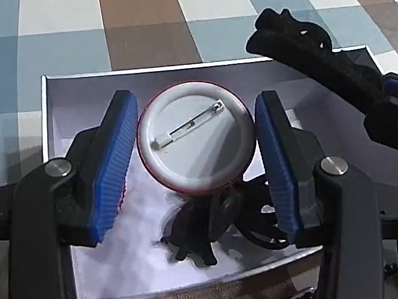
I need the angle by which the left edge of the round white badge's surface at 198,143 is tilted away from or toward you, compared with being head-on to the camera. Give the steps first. Normal (right, down, forward): x=0.04, y=-0.21, z=-0.98
Result: toward me by 2°
